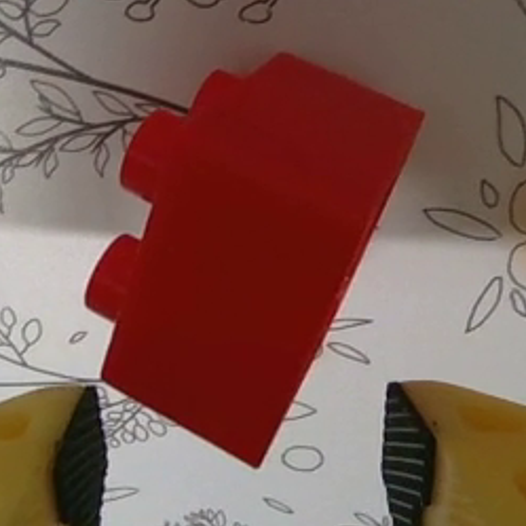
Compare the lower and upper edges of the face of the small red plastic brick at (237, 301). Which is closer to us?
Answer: Upper.
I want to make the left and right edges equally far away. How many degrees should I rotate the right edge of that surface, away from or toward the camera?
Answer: Turn it away from the camera by 14°.
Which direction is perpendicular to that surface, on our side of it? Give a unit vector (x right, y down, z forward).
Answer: [-0.18, 0.42, -0.89]
